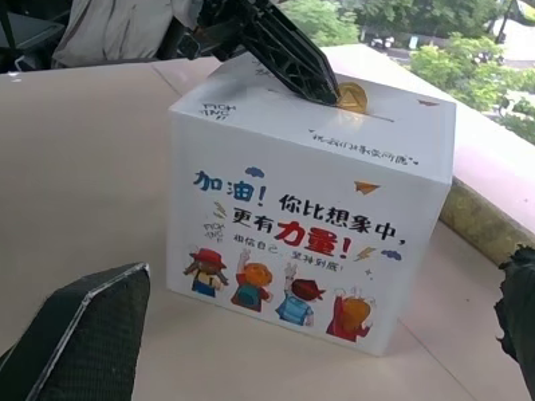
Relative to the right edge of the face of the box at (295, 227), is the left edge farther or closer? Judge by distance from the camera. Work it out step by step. Normal (right, down, forward): x=-0.28, y=0.47, z=-0.84
Result: Farther
